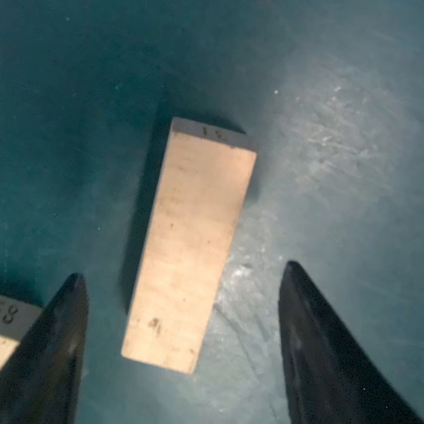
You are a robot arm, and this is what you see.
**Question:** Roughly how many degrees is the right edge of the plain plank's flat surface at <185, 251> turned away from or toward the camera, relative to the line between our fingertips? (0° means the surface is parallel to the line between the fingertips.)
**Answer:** toward the camera by 3°

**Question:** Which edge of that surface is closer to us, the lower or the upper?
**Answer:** the upper edge

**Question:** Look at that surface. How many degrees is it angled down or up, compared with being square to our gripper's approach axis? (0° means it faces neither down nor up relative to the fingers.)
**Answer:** up by 14°

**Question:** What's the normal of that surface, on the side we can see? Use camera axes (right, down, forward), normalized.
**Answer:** x=0.07, y=0.50, z=-0.86

